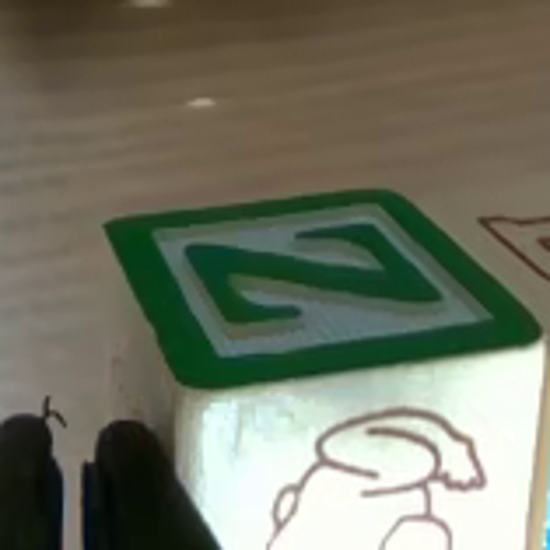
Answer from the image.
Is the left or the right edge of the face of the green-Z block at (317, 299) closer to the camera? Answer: left
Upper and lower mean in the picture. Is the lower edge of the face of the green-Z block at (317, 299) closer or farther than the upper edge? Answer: closer
